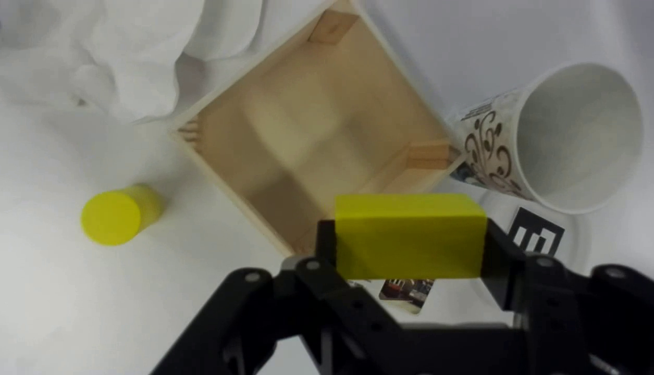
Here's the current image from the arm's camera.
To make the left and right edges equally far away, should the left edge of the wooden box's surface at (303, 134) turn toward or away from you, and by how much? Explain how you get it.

Normal (right, down, forward): [0.23, 0.07, -0.97]
Result: Turn it 10 degrees away from me.

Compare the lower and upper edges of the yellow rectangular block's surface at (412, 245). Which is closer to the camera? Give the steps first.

Normal (right, down, forward): [0.03, 0.28, -0.96]
Result: Upper.

